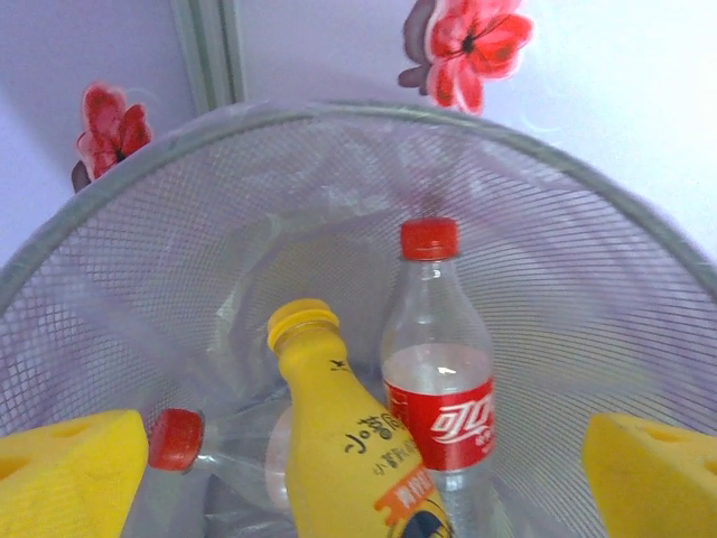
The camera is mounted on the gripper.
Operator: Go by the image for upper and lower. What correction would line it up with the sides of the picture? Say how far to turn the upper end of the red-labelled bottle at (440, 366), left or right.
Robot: Turn it 8° right
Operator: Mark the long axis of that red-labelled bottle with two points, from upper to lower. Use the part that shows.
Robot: (418, 219) and (465, 537)
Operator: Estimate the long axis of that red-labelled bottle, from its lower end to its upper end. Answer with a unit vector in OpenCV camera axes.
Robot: x=-0.15, y=-0.99, z=0.00
